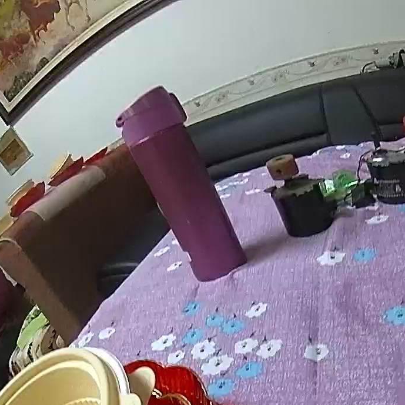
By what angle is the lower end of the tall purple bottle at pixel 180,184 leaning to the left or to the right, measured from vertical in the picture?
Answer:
25 degrees right
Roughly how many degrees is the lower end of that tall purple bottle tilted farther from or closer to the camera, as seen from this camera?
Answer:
4 degrees farther
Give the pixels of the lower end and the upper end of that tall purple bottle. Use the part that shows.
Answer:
222,276 and 136,95
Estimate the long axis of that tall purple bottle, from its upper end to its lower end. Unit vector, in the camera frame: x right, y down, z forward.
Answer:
(0.39, 0.91, 0.14)
